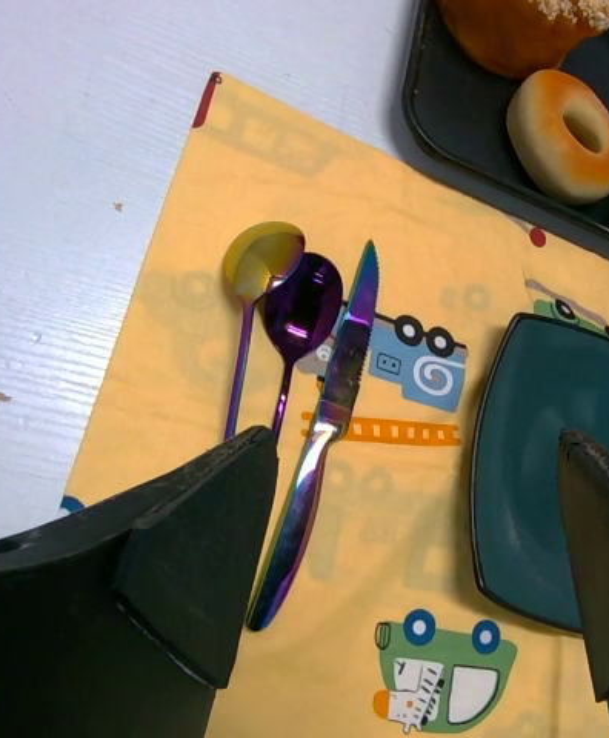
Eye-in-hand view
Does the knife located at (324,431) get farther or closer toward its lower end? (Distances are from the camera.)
closer
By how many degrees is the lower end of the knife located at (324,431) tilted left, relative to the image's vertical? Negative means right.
17
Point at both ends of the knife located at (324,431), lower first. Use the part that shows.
(262,632) and (383,246)
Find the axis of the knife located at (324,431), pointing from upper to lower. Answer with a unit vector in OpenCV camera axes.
[-0.30, 0.90, -0.30]
